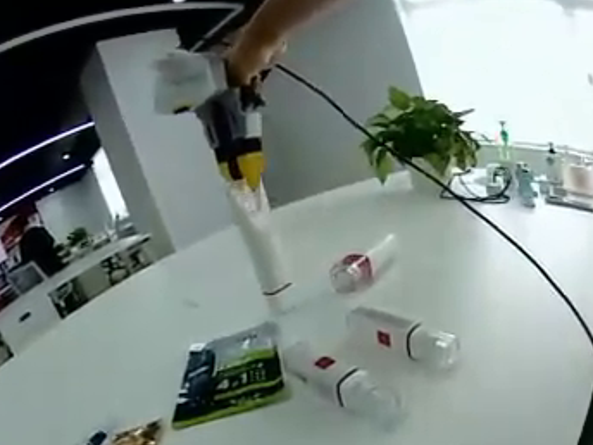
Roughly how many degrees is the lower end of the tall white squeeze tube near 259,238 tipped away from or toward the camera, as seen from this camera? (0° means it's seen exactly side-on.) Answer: Away from the camera by 10 degrees
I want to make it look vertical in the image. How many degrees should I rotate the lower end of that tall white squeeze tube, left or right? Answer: Turn it left by 19 degrees
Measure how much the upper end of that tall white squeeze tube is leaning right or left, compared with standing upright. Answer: Left by 1 degree
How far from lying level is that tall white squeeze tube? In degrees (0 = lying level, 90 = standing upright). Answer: 88 degrees
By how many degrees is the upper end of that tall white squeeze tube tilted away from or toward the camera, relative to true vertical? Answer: Away from the camera by 2 degrees
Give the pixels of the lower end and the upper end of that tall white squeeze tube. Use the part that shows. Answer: 279,297 and 239,180
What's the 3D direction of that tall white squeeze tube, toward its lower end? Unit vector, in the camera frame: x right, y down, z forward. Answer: (0.27, 0.95, 0.15)
